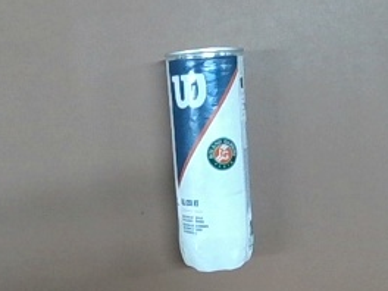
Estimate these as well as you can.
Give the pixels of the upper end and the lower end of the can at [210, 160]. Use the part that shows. [203, 48] and [216, 270]
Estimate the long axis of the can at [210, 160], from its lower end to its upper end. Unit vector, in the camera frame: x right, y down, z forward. [-0.06, -0.99, -0.15]
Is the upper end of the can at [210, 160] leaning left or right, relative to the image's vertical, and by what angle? 3° left
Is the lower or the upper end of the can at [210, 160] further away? lower
